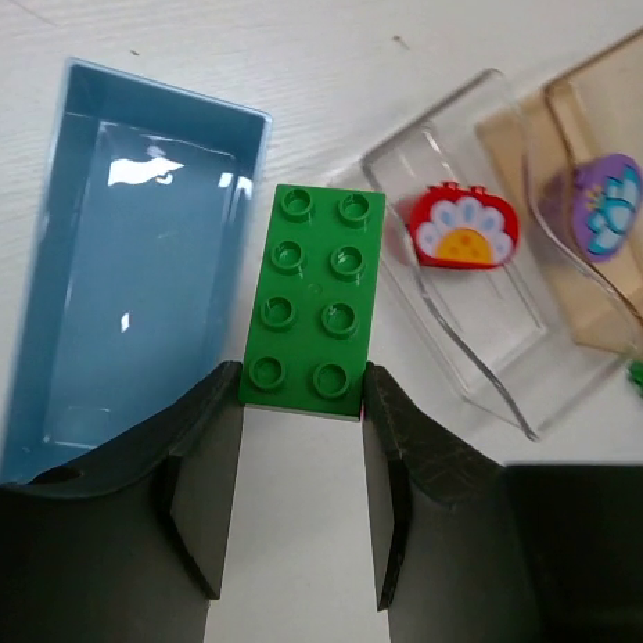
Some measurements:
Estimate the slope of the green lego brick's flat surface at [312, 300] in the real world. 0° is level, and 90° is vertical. 31°.
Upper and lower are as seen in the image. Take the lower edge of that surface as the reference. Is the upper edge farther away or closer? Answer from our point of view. Farther away.
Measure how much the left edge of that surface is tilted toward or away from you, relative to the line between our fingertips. 1° away.
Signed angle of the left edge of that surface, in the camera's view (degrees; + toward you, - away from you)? -3
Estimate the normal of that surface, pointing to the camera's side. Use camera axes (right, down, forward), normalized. (-0.03, -0.34, -0.94)
